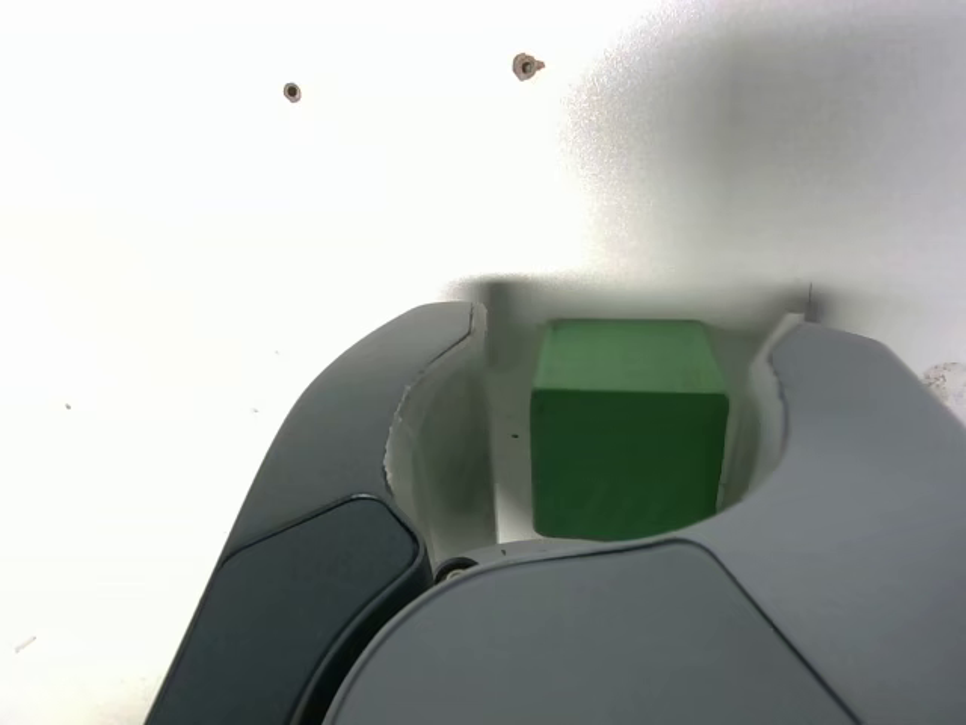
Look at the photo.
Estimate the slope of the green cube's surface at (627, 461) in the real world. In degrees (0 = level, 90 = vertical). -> 7 degrees
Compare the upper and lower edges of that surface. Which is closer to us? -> the upper edge
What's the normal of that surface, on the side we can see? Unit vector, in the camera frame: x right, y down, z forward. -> (-0.16, 0.32, -0.93)
